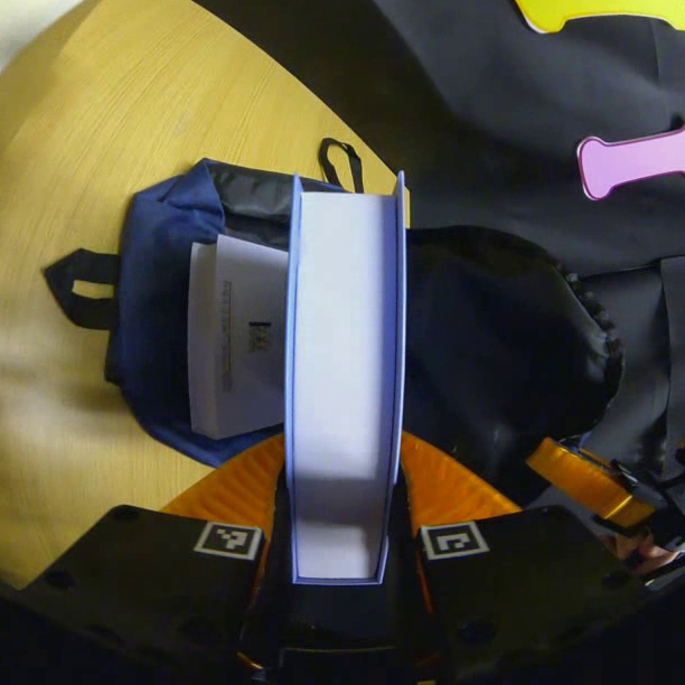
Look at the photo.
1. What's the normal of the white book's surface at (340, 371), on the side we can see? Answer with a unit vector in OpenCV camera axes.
(-0.02, 0.01, -1.00)
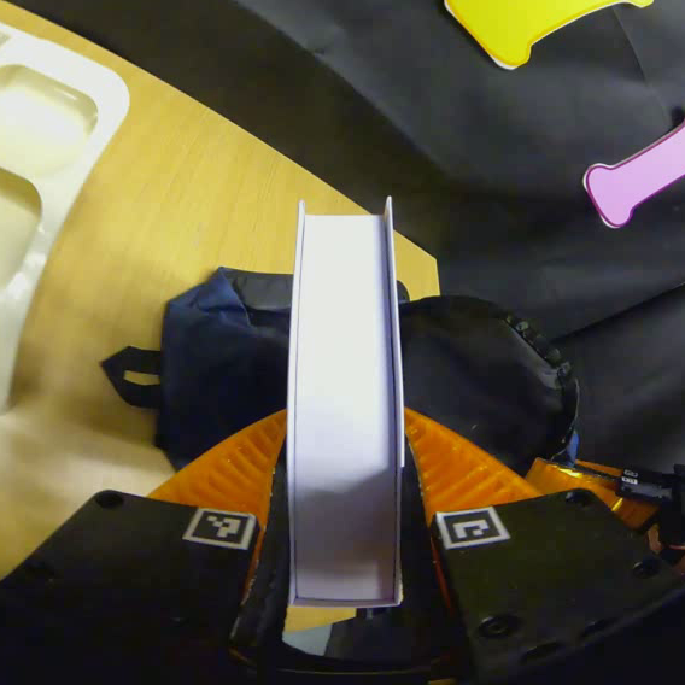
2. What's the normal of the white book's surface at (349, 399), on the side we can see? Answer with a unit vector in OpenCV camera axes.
(-0.03, -0.26, -0.97)
